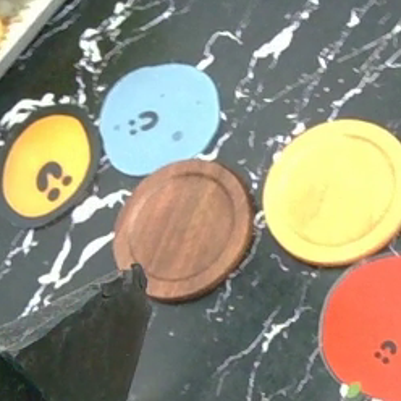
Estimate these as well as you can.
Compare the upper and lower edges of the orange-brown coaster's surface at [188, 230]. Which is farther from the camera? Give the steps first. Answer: Normal (right, down, forward): x=-0.44, y=-0.39, z=-0.81
Result: Upper.
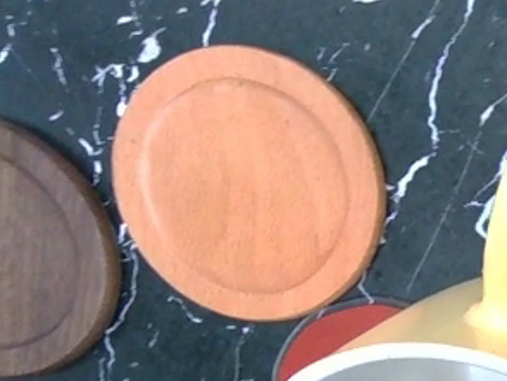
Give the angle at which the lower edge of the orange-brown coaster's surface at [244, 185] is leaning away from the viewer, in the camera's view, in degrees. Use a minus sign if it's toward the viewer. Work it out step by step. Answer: Normal (right, down, forward): x=-0.49, y=-0.01, z=-0.87
Result: -1
